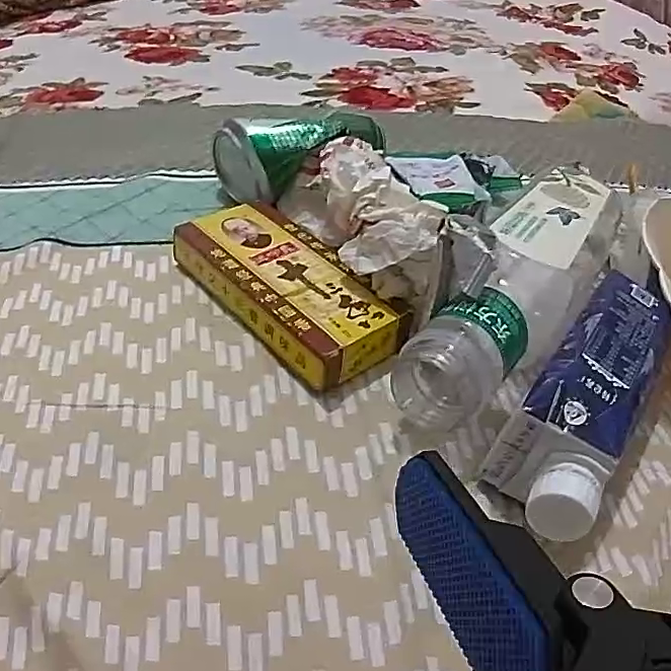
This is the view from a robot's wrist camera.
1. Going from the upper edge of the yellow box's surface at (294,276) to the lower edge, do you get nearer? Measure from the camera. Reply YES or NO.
YES
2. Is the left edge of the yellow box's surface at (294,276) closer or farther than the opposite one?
closer
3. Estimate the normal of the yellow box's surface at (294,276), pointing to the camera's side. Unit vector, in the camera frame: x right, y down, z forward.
x=0.14, y=-0.75, z=-0.65
